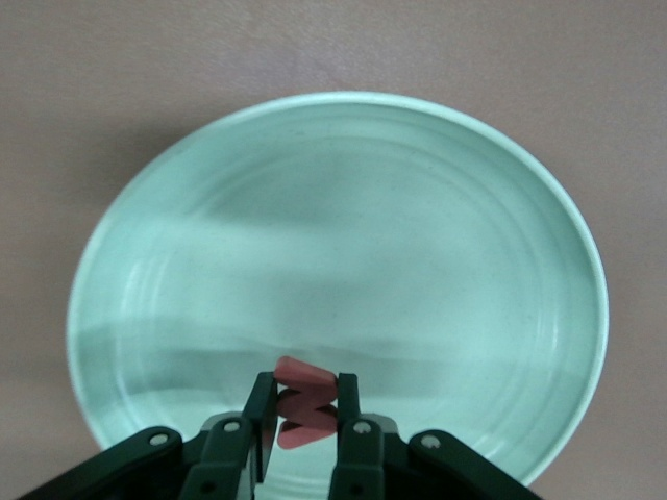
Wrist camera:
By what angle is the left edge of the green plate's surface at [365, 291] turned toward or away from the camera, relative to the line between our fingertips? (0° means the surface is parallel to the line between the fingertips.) 2° toward the camera
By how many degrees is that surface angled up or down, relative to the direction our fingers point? 11° down
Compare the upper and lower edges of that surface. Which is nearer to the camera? the upper edge
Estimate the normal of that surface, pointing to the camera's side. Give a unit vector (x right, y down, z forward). (0.05, 0.30, -0.95)
